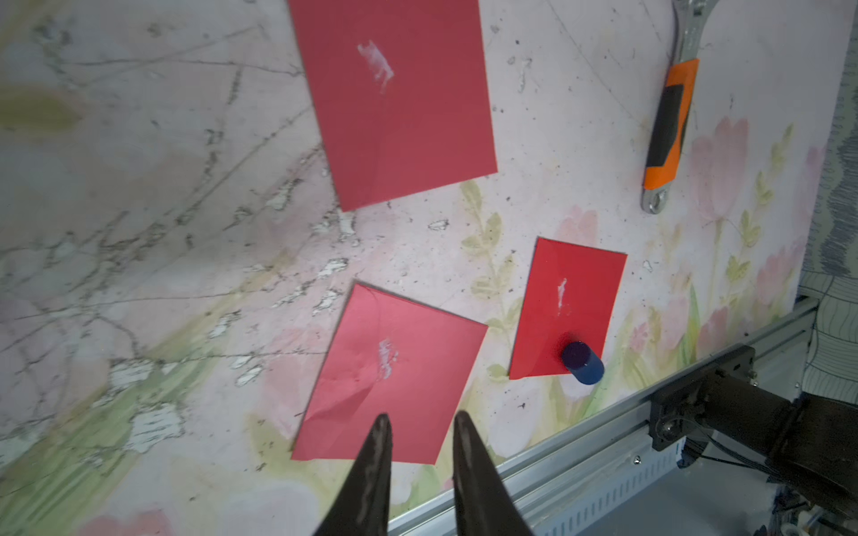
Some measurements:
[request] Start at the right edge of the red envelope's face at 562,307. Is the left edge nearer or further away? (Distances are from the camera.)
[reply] nearer
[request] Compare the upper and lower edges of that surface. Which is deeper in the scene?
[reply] lower
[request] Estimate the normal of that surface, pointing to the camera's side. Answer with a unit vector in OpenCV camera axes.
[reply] [0.41, 0.21, -0.89]
